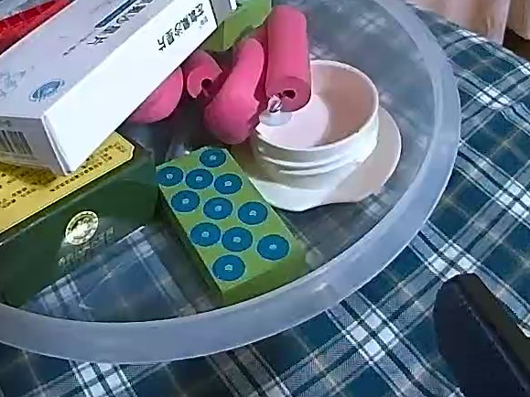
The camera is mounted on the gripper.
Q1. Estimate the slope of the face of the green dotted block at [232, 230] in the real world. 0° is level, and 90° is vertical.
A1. 3 degrees

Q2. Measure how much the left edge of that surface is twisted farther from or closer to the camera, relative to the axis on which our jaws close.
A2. 6 degrees farther

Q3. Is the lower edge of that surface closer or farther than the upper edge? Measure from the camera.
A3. closer

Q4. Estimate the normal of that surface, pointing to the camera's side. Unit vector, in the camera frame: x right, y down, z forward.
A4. [-0.03, -0.65, -0.76]

